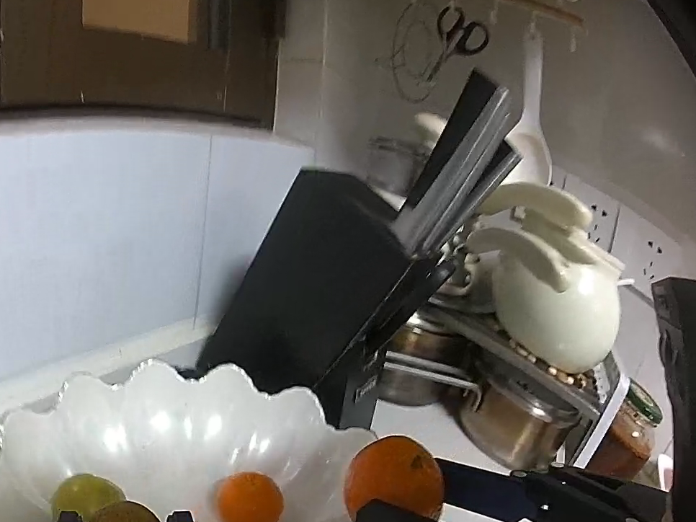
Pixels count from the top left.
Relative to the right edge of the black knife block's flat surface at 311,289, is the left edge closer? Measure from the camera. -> no
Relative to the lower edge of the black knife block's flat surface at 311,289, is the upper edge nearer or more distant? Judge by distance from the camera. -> nearer
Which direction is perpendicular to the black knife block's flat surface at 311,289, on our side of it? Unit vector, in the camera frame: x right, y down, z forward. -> (-0.45, 0.08, -0.89)
